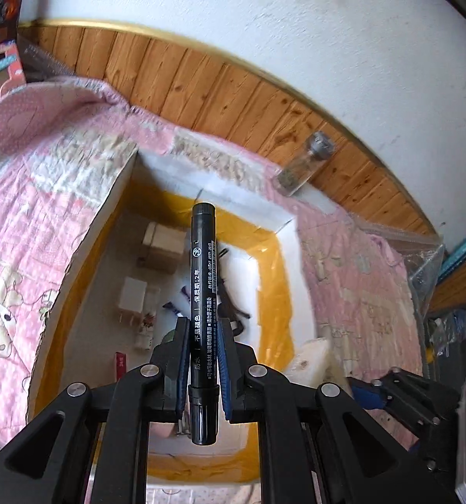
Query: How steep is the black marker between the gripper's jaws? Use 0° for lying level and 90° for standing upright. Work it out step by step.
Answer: Ends: lower (203, 444); upper (204, 202)
Axis, upper to lower (right, down, forward): (0.04, 0.94, -0.34)
Up: (0.48, -0.52, -0.70)
Result: 13 degrees
